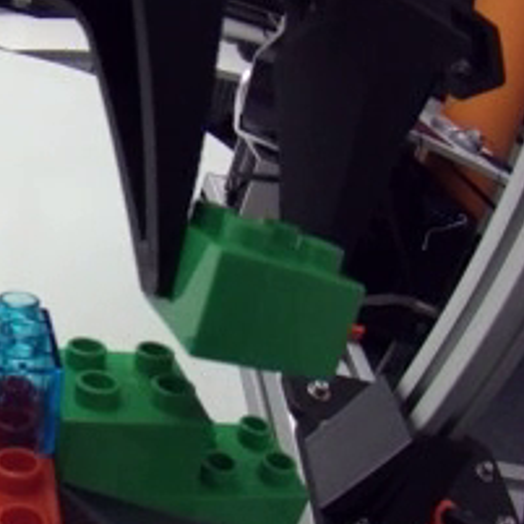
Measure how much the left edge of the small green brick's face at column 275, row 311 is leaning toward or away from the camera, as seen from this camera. toward by 27°
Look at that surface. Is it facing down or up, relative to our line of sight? down
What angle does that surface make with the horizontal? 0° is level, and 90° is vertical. 69°
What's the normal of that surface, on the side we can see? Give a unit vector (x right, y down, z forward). [0.43, 0.21, -0.88]
